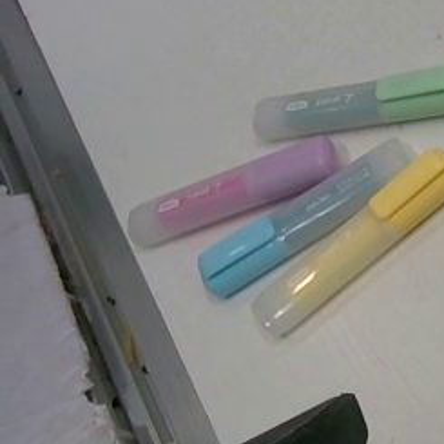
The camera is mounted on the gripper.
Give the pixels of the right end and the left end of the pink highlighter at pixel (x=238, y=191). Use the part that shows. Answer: (x=339, y=154) and (x=127, y=231)
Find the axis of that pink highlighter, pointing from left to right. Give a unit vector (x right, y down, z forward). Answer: x=0.78, y=-0.33, z=-0.53
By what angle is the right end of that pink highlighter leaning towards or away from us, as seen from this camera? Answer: towards by 30 degrees
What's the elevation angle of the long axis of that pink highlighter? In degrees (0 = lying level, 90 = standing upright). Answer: 2 degrees
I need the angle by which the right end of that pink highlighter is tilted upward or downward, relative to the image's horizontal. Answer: up by 20 degrees
